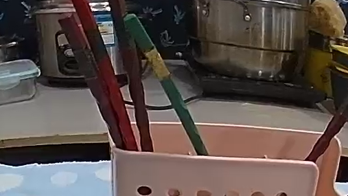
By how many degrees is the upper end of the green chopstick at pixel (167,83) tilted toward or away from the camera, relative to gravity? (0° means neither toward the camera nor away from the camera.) 10° toward the camera.
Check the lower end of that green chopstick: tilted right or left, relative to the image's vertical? Right.
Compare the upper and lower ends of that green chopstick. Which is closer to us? The upper end.
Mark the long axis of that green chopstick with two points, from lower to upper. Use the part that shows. (204,156) and (127,14)
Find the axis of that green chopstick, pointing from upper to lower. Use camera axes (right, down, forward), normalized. (0.41, 0.83, 0.39)
